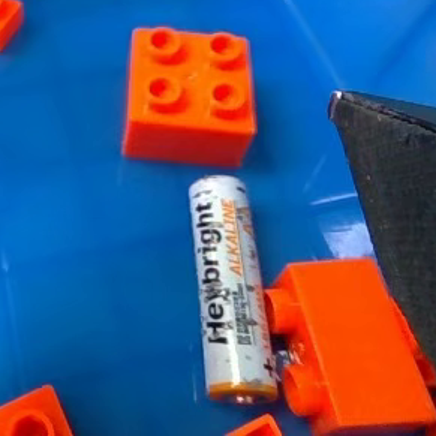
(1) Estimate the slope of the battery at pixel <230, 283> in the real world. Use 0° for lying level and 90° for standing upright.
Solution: 1 degree
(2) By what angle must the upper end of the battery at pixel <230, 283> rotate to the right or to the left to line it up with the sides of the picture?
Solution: Turn it to the right by 7 degrees
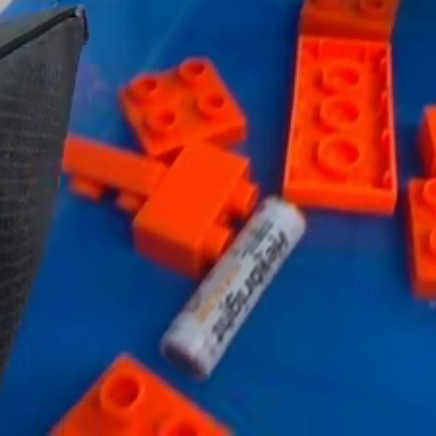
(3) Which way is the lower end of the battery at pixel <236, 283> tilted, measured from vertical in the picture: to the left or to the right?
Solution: To the left
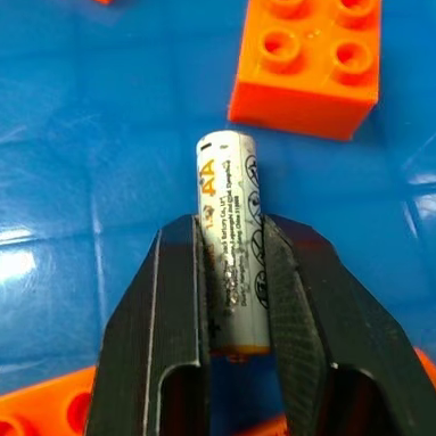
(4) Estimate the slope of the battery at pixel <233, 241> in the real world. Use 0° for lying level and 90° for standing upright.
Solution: 3 degrees
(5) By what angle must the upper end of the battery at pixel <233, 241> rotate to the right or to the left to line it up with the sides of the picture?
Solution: Turn it to the right by 6 degrees
